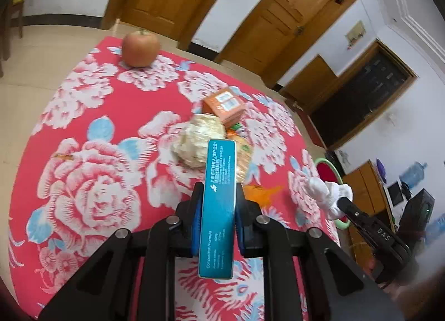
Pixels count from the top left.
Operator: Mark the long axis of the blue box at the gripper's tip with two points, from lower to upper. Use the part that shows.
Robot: x=213, y=278 and x=223, y=139
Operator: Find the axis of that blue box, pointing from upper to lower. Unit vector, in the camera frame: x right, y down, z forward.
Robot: [-0.06, 0.88, -0.47]
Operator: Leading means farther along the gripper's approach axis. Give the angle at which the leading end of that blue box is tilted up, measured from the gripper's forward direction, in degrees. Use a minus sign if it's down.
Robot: 41
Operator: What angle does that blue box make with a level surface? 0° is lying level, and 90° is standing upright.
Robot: 8 degrees
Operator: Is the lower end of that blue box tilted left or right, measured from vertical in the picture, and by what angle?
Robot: left by 4 degrees
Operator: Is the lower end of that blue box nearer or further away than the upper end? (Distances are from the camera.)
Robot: nearer
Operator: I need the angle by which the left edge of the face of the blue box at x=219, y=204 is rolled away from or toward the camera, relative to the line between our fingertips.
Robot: toward the camera by 3 degrees
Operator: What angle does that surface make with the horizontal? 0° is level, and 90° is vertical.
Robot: 29 degrees
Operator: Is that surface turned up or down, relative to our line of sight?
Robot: up
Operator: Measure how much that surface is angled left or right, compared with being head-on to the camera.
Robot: right by 3 degrees
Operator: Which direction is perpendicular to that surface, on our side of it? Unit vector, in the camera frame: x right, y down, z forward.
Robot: [0.07, -0.46, -0.88]
